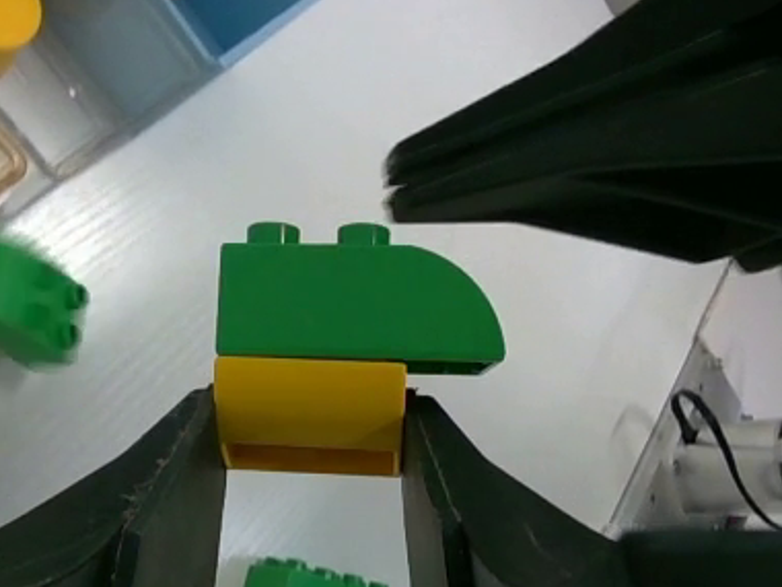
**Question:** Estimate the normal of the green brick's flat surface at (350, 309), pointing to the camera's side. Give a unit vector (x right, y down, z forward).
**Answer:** [0.01, -0.20, -0.98]

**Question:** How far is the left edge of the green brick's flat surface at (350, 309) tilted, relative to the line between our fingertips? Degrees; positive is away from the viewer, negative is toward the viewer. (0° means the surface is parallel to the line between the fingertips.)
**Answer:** 3

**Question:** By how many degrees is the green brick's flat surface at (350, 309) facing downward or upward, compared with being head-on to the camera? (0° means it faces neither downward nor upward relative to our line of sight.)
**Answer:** 11 degrees up.

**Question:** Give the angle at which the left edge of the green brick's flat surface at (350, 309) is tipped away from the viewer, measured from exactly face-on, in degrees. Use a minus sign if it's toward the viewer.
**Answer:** 2

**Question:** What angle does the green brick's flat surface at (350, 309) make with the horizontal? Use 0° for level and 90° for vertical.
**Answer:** 42 degrees.

